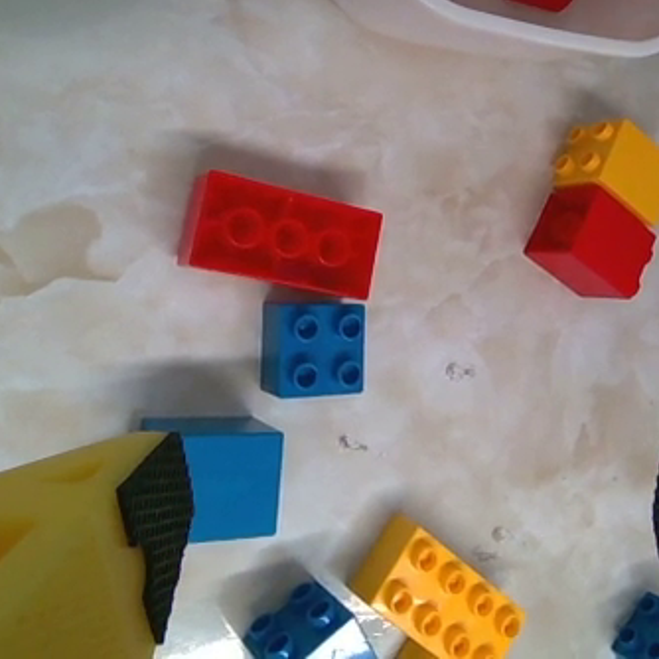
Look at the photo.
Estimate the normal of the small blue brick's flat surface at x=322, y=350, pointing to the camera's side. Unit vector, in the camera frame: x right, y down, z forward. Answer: x=0.37, y=0.07, z=-0.93
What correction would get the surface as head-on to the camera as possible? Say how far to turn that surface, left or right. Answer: turn it 21 degrees left
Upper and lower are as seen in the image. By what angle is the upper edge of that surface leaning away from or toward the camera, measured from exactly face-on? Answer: 6 degrees toward
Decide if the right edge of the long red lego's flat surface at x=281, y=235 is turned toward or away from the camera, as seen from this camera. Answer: away
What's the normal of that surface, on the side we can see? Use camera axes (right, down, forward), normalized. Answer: x=0.38, y=0.14, z=-0.92
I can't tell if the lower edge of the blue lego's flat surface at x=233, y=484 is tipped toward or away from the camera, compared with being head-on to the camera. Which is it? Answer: away
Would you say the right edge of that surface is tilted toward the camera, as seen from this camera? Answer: no
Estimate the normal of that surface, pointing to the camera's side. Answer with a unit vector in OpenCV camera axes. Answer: x=0.40, y=0.08, z=-0.91
